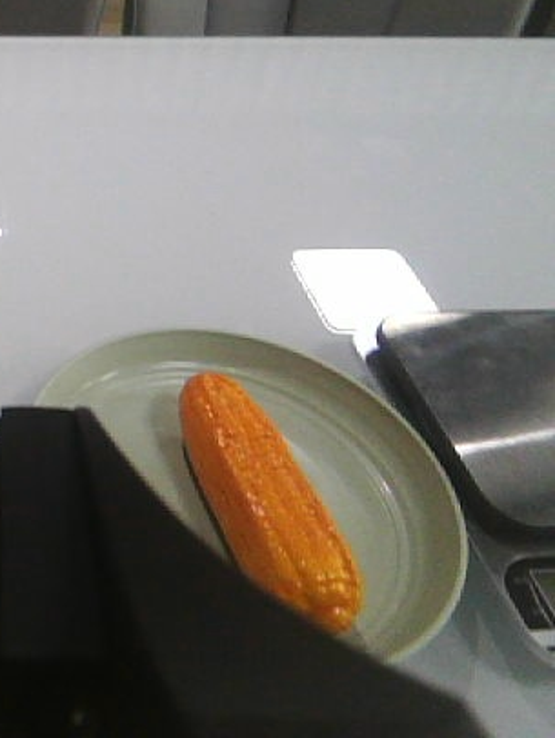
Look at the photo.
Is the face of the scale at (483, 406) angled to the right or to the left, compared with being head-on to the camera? To the right
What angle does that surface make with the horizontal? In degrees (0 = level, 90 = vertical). 1°
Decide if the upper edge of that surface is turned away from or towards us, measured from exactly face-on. Away from us
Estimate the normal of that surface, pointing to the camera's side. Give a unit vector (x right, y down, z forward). (0.27, -0.71, -0.65)
